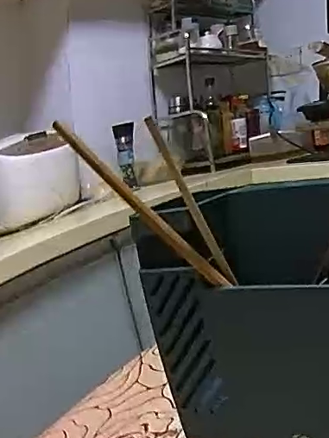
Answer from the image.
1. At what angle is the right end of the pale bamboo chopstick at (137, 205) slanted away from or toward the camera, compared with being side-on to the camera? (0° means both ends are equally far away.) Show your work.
Ends: right (225, 288); left (54, 121)
Axis, left to right (right, down, forward): [0.73, 0.68, -0.04]
Result: Toward the camera by 6°.
